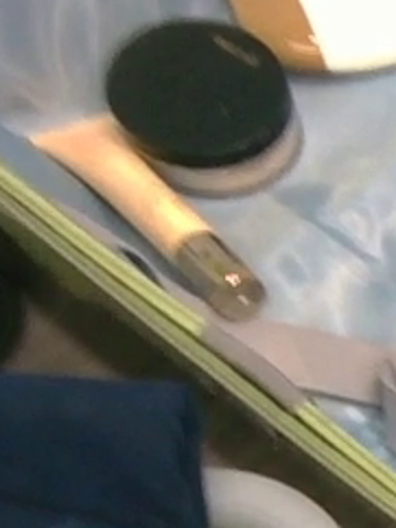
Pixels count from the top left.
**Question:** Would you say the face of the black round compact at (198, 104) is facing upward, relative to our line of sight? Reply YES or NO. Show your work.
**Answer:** Normal (right, down, forward): [-0.22, -0.52, -0.82]
Result: YES

